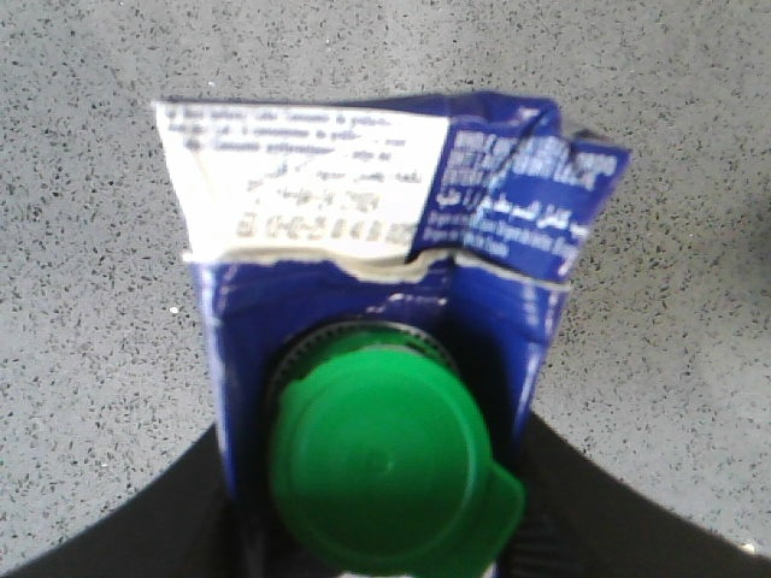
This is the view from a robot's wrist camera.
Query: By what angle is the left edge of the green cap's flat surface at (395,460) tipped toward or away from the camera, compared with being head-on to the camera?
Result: 5 degrees toward the camera.
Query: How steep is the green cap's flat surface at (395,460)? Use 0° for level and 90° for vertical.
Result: 8 degrees.
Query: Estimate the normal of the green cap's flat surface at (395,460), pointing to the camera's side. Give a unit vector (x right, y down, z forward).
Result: [0.07, 0.04, -1.00]
